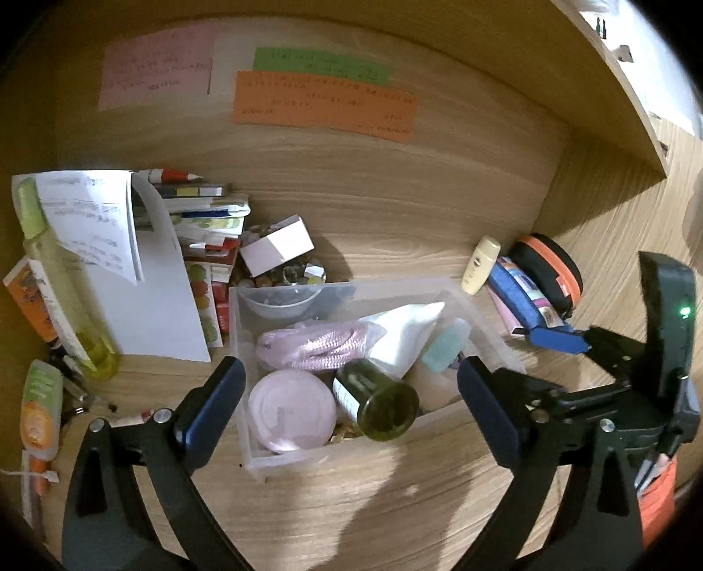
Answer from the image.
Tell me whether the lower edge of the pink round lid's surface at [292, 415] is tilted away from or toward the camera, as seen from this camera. Toward the camera
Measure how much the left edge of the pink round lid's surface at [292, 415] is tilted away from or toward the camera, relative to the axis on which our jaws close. Toward the camera by 11 degrees
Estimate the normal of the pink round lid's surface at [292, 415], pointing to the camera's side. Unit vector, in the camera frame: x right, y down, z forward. [0.20, -0.58, -0.79]
